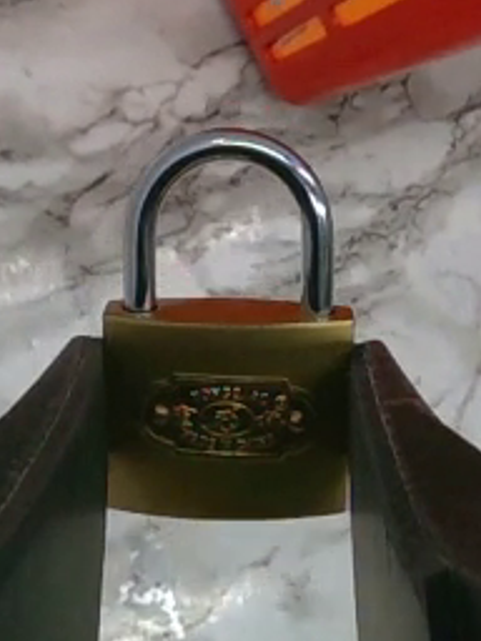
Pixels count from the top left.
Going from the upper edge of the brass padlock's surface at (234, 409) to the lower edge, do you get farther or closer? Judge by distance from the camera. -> Farther.
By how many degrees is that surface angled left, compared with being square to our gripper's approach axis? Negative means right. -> -2
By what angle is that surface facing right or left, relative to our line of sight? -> Left by 1°.
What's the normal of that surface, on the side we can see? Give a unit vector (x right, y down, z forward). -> [-0.01, 0.35, -0.94]
